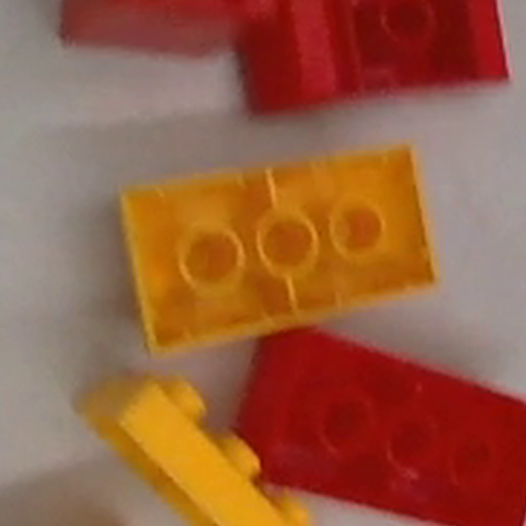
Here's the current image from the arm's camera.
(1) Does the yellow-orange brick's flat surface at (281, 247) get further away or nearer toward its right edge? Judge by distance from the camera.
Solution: Further away.
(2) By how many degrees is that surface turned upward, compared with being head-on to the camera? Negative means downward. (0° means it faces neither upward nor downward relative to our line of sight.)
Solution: 2
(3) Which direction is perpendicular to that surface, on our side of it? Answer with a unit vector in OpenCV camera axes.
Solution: x=0.37, y=-0.02, z=-0.93
